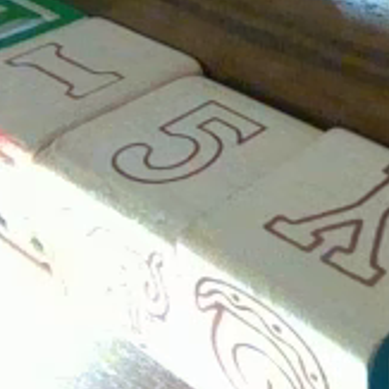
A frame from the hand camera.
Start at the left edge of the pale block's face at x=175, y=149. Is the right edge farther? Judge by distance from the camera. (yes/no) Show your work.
Normal (right, down, forward): x=-0.15, y=-0.79, z=-0.59
Result: No
